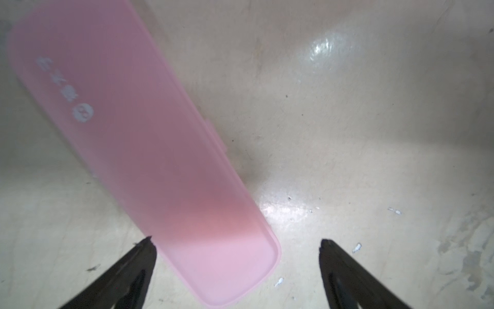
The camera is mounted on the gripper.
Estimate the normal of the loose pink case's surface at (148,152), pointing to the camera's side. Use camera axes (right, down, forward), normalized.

x=0.22, y=0.12, z=-0.97

